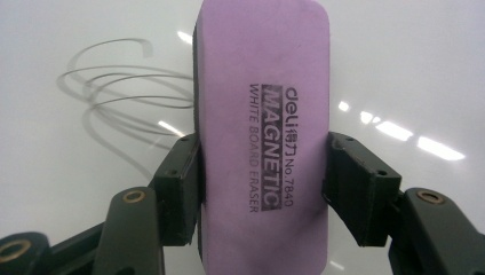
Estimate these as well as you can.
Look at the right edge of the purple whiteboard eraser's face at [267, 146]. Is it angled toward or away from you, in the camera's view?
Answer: Away
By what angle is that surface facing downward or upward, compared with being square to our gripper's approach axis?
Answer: Up by 12 deg
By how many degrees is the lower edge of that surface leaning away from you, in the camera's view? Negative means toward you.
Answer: 8
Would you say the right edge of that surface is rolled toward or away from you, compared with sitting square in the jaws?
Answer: Away
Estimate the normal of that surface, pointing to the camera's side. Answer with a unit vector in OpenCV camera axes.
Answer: [0.20, 0.10, -0.97]
